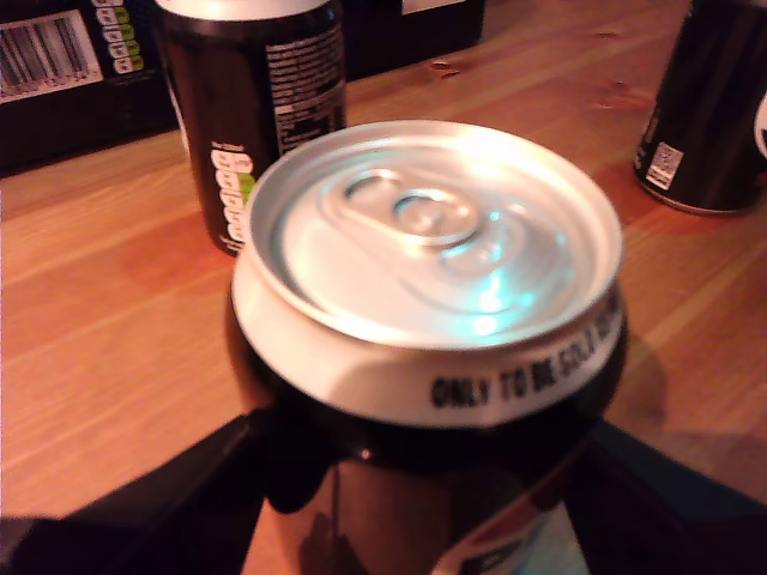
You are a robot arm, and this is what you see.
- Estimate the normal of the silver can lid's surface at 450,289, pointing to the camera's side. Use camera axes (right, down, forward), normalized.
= x=0.02, y=-0.74, z=-0.68
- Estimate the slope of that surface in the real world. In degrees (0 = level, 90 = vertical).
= 1°.
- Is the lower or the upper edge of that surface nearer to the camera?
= The lower edge.
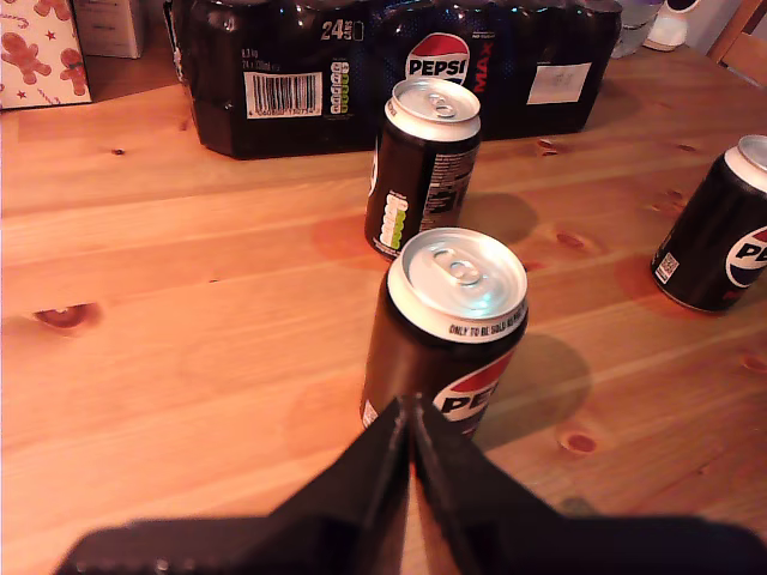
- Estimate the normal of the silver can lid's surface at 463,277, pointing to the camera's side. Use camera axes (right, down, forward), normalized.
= x=0.09, y=-0.66, z=-0.75
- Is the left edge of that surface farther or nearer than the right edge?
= Nearer.
